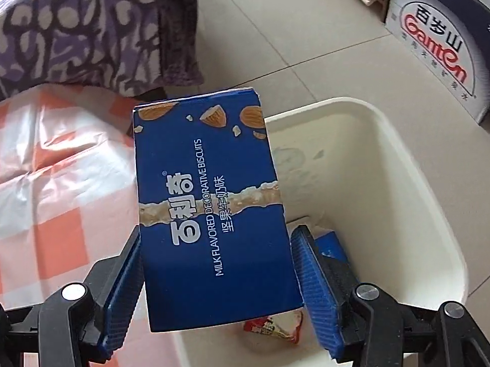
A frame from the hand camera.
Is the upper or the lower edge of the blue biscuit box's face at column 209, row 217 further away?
Upper
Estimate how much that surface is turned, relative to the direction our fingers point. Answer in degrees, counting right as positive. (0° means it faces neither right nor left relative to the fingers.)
0
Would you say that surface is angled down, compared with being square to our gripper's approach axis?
No
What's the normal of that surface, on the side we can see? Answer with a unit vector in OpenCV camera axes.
x=0.07, y=-0.32, z=-0.94
